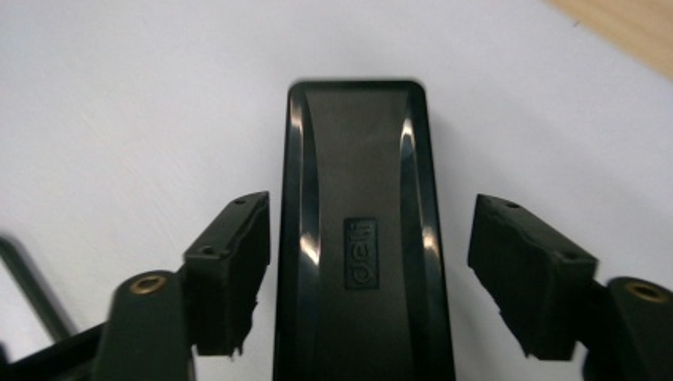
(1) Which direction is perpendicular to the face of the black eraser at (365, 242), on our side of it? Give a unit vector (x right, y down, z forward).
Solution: x=-0.03, y=-0.34, z=-0.94
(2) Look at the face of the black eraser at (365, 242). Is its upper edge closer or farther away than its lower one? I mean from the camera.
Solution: farther away
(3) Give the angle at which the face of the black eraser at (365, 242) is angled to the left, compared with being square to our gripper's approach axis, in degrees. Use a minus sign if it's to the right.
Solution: 3
